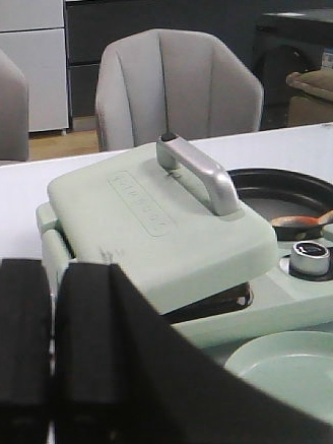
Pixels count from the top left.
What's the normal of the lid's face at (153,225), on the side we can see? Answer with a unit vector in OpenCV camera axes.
(-0.18, -0.80, -0.58)

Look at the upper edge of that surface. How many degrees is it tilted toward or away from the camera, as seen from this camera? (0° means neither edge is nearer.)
away by 54°

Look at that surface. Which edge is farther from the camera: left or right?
left

